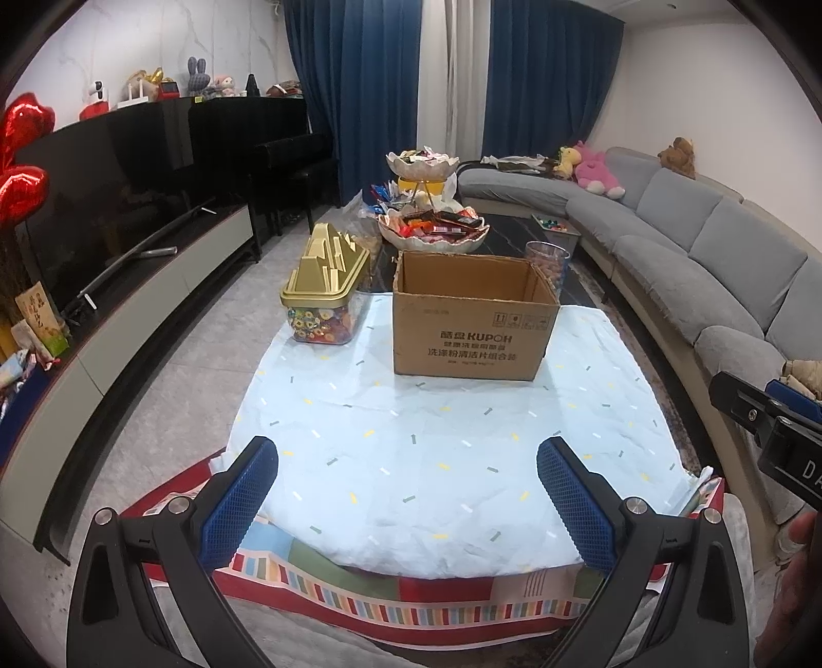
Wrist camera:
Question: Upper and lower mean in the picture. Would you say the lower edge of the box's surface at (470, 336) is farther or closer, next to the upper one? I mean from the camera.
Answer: farther

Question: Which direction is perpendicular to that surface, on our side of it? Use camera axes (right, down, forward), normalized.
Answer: x=-0.07, y=0.62, z=-0.78

